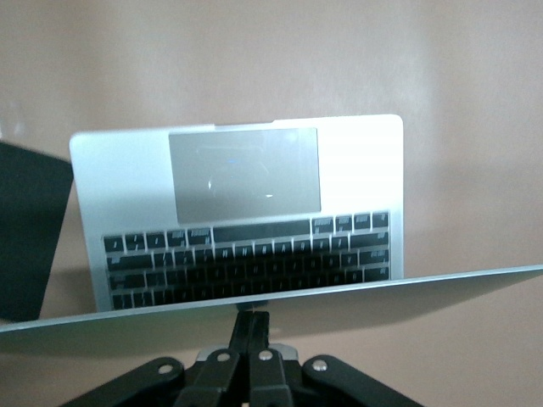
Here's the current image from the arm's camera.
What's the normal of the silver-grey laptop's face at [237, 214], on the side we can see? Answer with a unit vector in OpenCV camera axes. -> (0.11, 0.13, -0.99)
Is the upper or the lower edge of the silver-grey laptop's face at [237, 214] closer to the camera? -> upper
